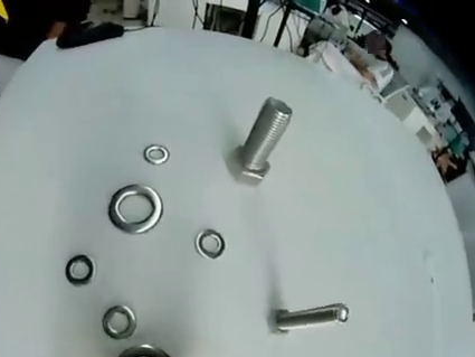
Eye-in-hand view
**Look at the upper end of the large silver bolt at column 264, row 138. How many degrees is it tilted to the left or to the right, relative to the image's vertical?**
24 degrees right

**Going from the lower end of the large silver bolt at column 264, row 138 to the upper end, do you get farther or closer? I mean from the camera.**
Closer

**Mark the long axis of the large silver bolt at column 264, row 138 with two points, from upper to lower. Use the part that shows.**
column 280, row 100 and column 247, row 176

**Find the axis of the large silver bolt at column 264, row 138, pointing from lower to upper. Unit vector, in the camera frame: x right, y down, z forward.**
[0.30, -0.64, -0.71]

